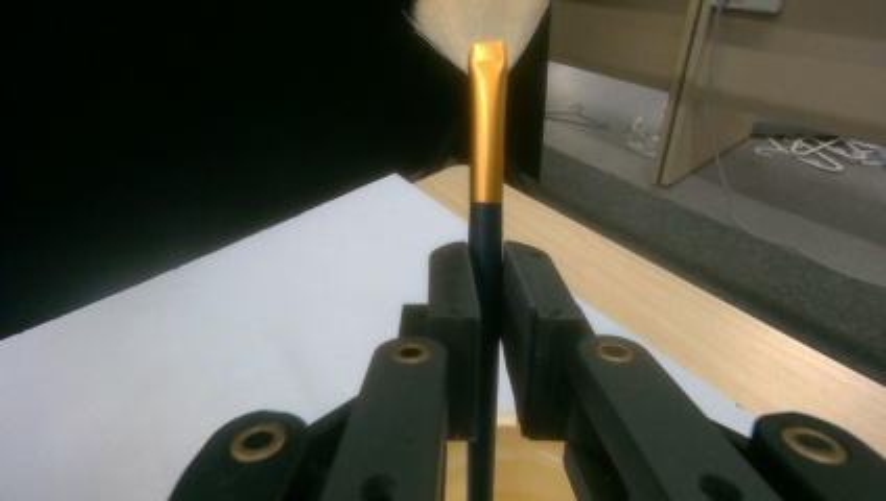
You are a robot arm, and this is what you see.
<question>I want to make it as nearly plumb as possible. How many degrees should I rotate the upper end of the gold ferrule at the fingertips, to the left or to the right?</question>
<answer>Turn it 3° left</answer>
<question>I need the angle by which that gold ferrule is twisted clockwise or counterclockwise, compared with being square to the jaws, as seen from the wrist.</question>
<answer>0°</answer>
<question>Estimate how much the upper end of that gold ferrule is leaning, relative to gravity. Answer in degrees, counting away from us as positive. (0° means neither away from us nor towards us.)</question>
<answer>34</answer>
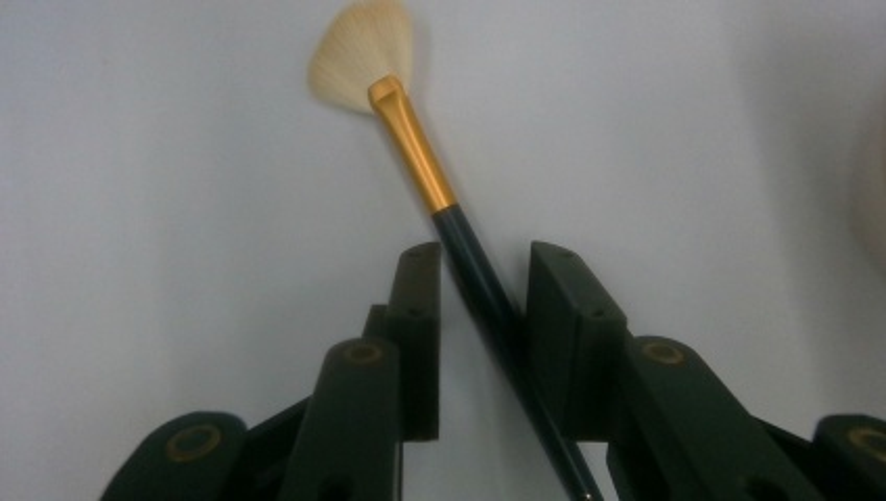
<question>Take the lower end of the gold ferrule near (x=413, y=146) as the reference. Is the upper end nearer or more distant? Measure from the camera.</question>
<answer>More distant</answer>
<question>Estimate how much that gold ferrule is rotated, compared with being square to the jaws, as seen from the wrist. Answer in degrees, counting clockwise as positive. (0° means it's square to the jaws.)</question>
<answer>-28</answer>
